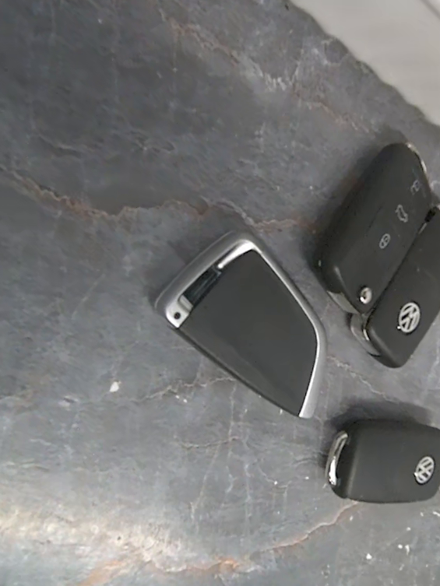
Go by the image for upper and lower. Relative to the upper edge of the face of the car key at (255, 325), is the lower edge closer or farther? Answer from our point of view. Farther.
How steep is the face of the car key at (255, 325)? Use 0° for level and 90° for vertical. 1°.
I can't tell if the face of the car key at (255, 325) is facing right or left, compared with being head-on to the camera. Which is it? Right.
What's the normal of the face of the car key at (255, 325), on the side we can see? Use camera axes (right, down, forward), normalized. [0.46, 0.15, -0.87]
